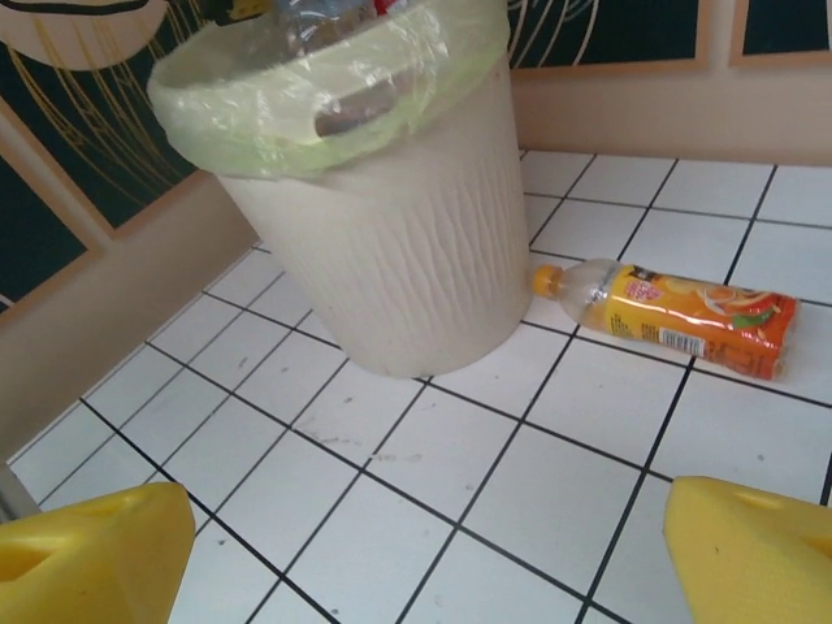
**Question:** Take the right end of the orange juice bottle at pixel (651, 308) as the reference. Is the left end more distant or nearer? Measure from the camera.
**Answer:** More distant.

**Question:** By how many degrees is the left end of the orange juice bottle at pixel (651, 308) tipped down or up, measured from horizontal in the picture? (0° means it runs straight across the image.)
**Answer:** 14° up.

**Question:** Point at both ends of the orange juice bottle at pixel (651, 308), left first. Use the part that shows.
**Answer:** (533, 278) and (791, 344)

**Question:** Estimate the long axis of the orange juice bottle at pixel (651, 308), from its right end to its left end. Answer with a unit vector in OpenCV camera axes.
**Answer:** [-0.73, -0.26, 0.63]

